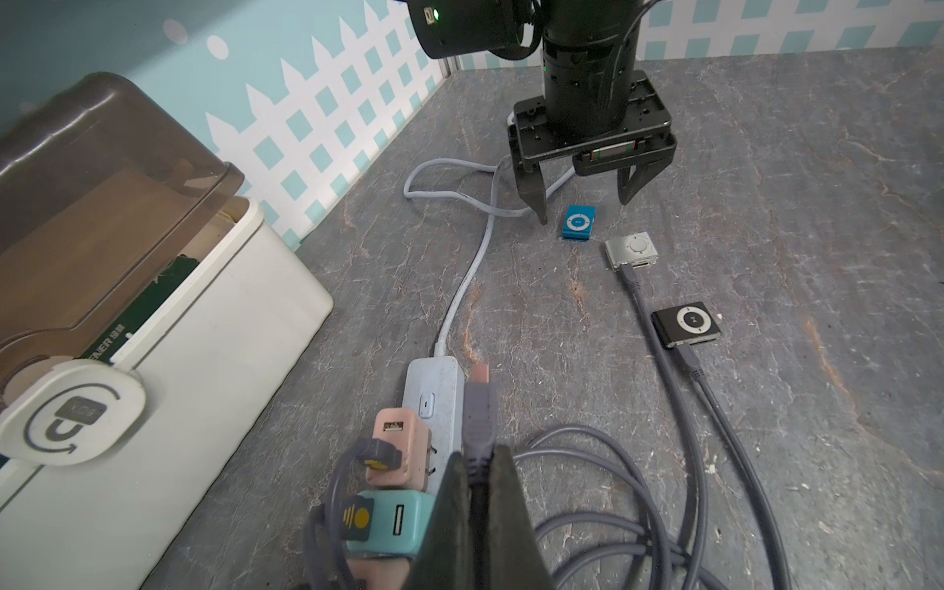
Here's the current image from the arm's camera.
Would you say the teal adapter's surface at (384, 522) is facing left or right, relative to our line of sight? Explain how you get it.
Normal (right, down, forward): (-0.09, -0.58, -0.81)
Result: Left

